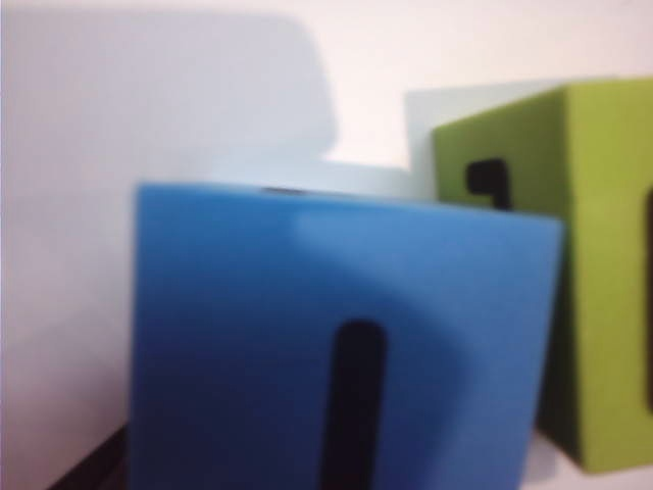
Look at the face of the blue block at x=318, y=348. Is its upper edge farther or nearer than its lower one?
Nearer.
